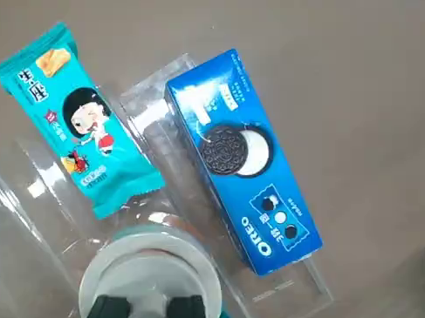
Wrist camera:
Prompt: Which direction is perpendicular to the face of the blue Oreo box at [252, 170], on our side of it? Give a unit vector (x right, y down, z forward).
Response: (0.14, -0.02, -0.99)

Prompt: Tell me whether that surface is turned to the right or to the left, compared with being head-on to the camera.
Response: To the right

